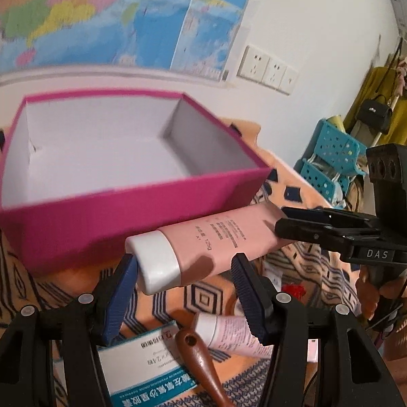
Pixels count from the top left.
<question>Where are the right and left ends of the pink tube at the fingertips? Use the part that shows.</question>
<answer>(284, 214) and (132, 272)</answer>
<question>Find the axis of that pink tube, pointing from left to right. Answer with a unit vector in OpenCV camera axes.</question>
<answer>[0.76, -0.17, 0.63]</answer>
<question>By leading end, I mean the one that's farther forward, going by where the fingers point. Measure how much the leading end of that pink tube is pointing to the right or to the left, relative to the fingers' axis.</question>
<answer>Right by 55°.</answer>
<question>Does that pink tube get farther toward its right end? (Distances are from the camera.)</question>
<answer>Yes.</answer>
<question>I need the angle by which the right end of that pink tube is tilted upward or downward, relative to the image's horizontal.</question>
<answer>Up by 21°.</answer>
